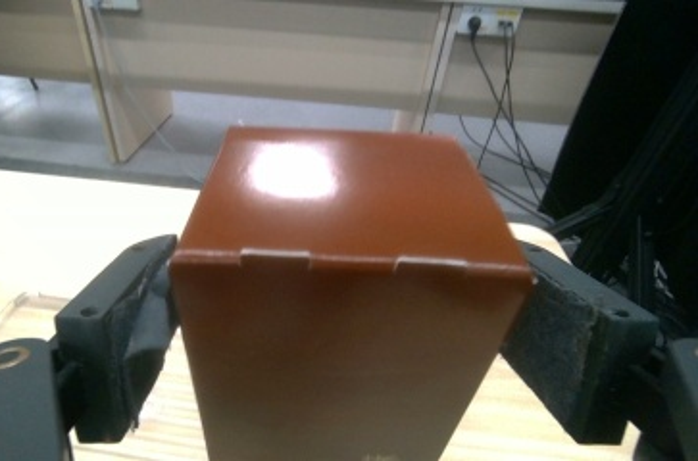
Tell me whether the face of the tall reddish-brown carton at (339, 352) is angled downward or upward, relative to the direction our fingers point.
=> down
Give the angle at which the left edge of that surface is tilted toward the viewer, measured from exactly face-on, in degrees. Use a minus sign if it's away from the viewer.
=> 3
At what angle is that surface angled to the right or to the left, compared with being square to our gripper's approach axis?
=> left by 3°
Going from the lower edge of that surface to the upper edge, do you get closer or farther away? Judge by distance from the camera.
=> closer
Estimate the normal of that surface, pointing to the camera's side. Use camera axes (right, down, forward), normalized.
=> [0.06, 0.61, -0.79]
